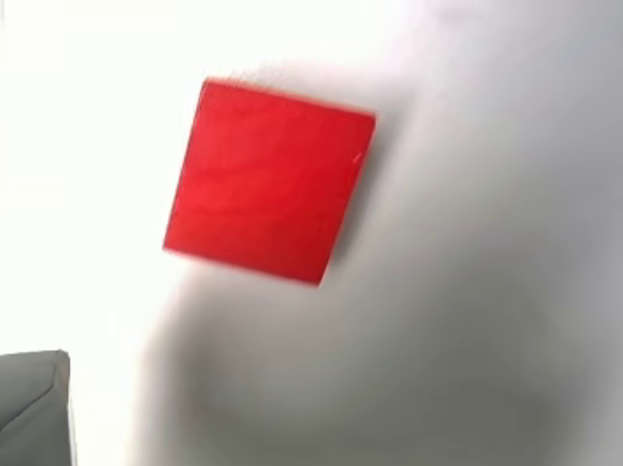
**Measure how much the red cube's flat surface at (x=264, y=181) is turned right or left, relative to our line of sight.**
Right by 6 degrees

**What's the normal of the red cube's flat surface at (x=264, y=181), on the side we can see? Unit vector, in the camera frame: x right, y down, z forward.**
x=0.16, y=0.14, z=-0.98

